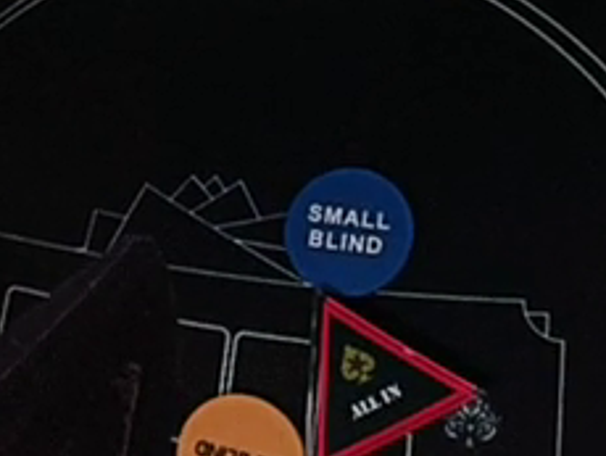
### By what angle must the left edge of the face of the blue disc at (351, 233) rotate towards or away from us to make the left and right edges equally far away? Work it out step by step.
Normal (right, down, forward): x=-0.33, y=-0.23, z=-0.91
Result: turn it 17° towards us

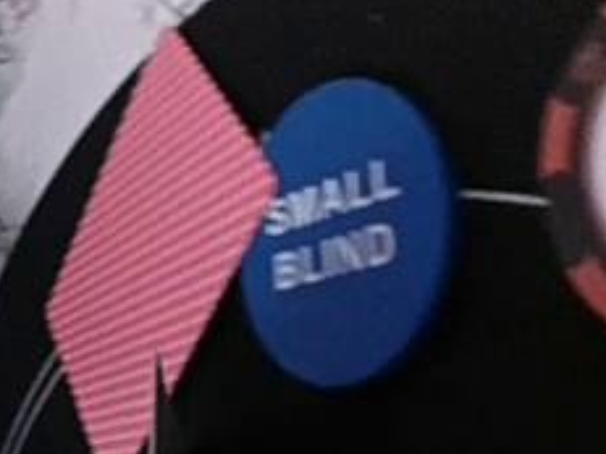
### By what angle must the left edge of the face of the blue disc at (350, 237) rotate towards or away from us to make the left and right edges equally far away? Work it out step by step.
Normal (right, down, forward): x=-0.77, y=-0.10, z=-0.62
Result: turn it 48° towards us

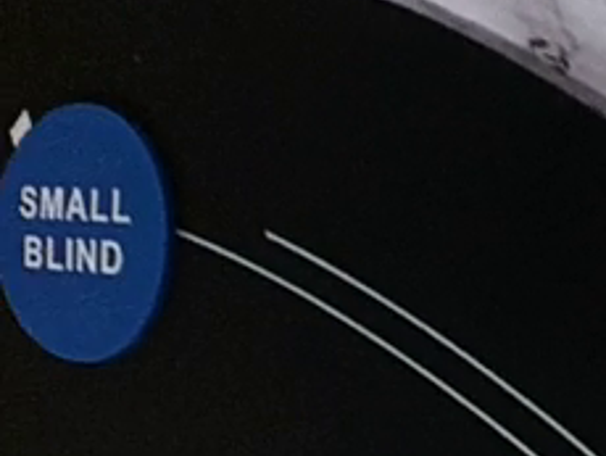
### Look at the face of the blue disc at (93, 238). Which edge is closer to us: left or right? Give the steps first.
Normal (right, down, forward): x=-0.47, y=-0.02, z=-0.88
Result: the right edge

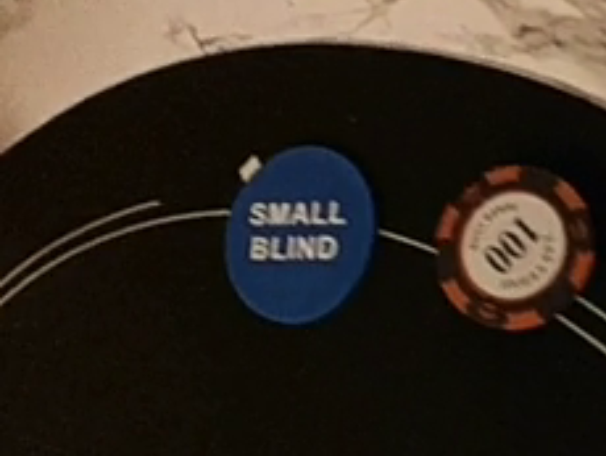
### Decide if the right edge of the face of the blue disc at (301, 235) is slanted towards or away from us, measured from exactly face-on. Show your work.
Normal (right, down, forward): x=-0.50, y=-0.21, z=-0.84
Result: towards us

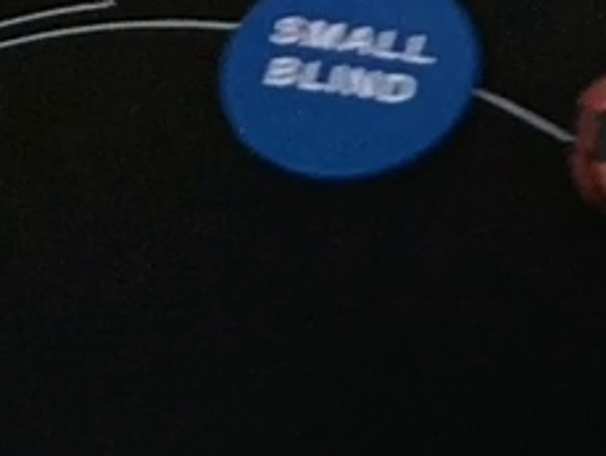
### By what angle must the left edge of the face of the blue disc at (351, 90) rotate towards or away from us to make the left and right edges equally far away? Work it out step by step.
Normal (right, down, forward): x=-0.19, y=-0.34, z=-0.92
Result: turn it 9° towards us

